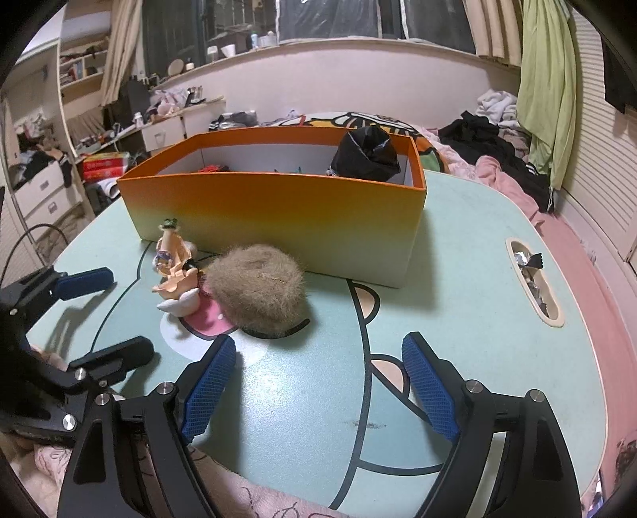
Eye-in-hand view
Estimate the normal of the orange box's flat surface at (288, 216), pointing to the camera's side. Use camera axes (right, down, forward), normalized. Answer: (-0.26, 0.66, -0.71)
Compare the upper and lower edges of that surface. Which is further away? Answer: the lower edge
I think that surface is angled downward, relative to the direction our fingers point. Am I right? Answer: yes
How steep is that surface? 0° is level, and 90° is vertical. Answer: 89°
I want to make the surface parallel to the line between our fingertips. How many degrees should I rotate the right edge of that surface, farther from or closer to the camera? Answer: turn it farther from the camera by 15°
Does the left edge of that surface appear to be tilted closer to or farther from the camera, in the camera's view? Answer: farther from the camera
